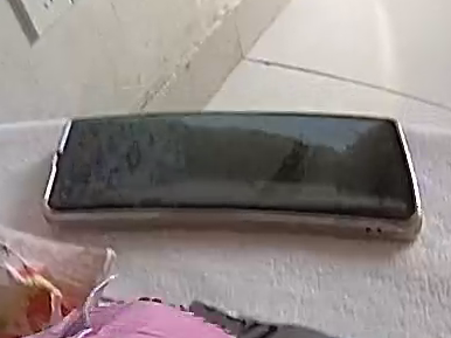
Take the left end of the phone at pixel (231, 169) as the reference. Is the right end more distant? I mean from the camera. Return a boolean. False
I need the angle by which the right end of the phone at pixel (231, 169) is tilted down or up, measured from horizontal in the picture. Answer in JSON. {"direction": "down", "degrees": 3}
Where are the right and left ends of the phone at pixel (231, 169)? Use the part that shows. (419, 187) and (40, 168)
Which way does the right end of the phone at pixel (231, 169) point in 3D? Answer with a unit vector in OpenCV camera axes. (0.99, -0.01, -0.15)
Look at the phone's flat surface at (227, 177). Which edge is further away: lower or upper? Upper
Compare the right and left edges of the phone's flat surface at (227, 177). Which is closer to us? Right
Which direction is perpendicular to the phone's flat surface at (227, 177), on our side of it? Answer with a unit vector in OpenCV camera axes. (-0.10, -0.77, -0.62)
